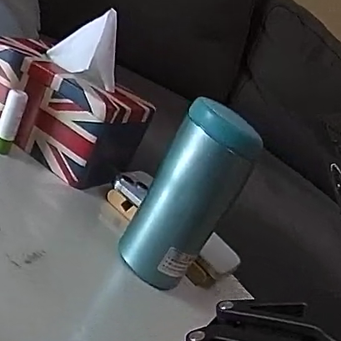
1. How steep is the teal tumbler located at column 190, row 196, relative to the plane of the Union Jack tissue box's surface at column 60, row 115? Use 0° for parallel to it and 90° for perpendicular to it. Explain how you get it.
Ends: upper column 233, row 111; lower column 141, row 278
Axis, lower to upper (right, down, forward): [0.47, -0.83, -0.30]
Other normal: [-0.38, 0.12, -0.92]
Result: 0°
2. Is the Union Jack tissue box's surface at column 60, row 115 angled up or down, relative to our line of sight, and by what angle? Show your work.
Normal (right, down, forward): [-0.38, 0.12, -0.92]
Result: 5° down
